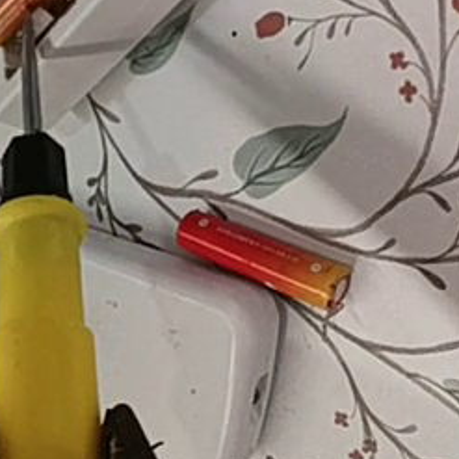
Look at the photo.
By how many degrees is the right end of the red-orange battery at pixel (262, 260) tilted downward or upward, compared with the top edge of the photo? down by 23°
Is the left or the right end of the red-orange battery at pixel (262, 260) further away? left
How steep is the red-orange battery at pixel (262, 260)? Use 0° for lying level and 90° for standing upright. 0°
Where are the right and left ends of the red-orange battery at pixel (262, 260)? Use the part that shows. (345, 295) and (180, 224)
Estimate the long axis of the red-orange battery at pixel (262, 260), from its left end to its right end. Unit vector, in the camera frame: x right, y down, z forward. x=0.82, y=0.34, z=-0.46
